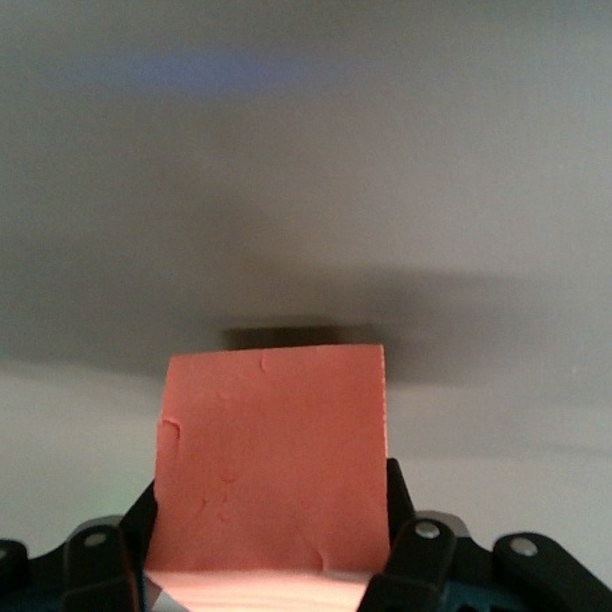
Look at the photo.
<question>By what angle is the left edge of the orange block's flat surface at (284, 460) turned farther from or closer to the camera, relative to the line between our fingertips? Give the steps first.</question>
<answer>Normal (right, down, forward): x=-0.12, y=-0.46, z=-0.88
Line between the fingertips: x=1.00, y=-0.01, z=-0.01
Result: 6 deg farther from the camera</answer>
